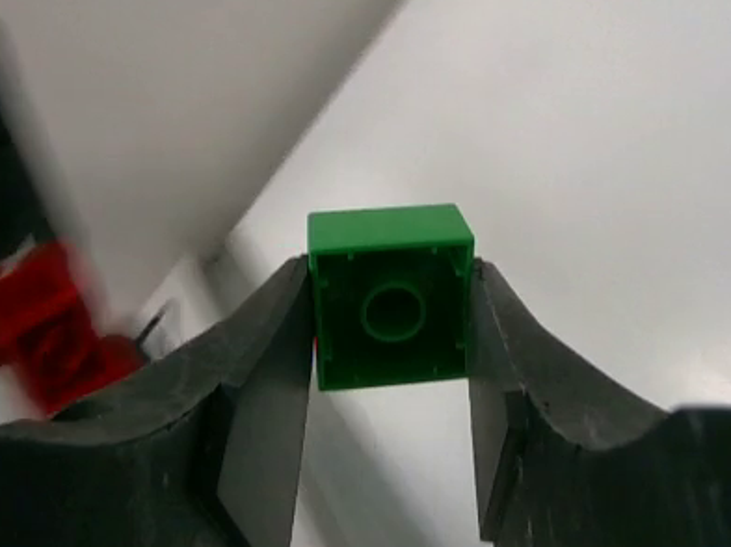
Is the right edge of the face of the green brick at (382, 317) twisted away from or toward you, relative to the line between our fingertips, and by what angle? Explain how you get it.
Normal (right, down, forward): (0.10, 0.47, -0.88)
Line between the fingertips: (1.00, 0.01, -0.08)
Result: away by 10°

